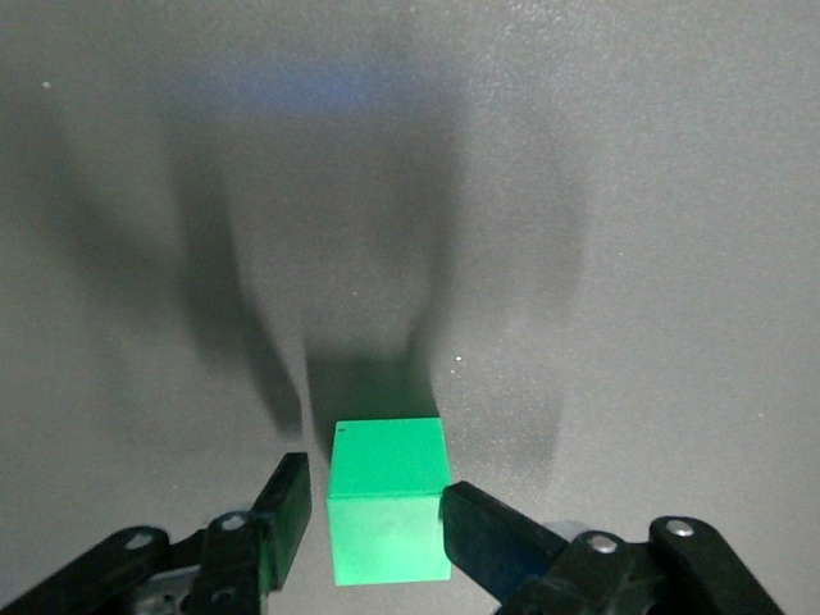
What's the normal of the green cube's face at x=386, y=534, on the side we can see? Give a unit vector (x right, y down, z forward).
x=0.08, y=0.26, z=-0.96
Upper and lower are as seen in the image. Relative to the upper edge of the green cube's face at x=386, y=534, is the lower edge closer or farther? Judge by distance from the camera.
Farther.
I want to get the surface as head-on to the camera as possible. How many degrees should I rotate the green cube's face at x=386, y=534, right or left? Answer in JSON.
{"turn": "left", "degrees": 3}
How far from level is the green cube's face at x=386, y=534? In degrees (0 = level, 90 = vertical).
9 degrees.
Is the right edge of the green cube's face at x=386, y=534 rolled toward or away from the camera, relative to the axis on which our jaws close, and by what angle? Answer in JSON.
{"direction": "away", "degrees": 5}
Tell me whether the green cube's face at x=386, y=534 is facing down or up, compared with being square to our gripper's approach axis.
Down.
